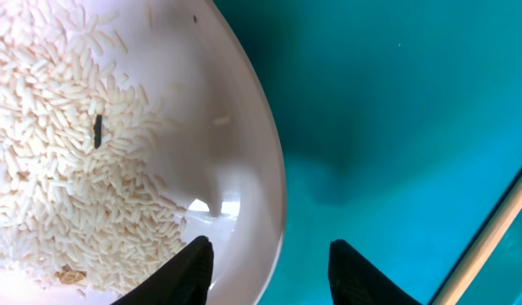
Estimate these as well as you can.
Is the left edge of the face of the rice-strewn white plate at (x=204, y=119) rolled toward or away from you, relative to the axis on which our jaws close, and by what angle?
Away by 3 degrees
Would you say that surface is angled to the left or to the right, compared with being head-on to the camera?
Left
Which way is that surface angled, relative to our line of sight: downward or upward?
Down
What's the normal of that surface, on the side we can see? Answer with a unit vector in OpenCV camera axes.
x=-0.09, y=0.33, z=-0.94
